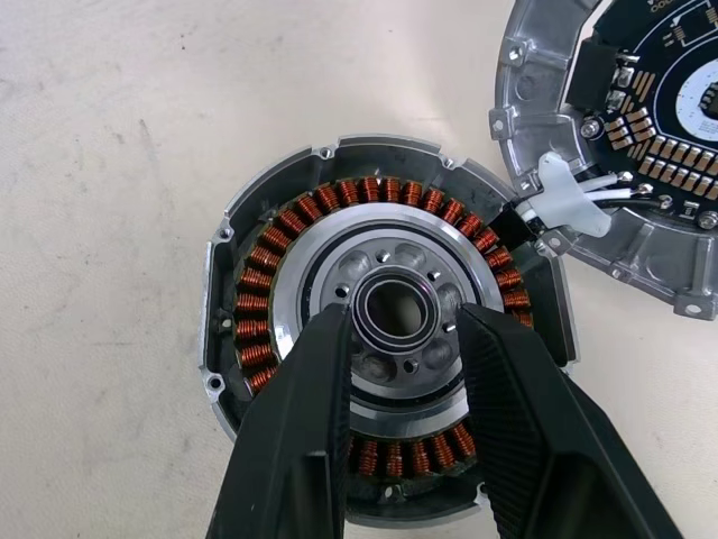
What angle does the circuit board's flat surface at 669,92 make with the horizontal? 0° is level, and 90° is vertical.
74 degrees
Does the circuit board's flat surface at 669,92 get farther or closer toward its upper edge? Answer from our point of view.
closer
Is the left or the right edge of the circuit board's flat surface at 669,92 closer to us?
right
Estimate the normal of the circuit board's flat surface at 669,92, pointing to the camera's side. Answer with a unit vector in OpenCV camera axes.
[-0.65, 0.46, -0.61]
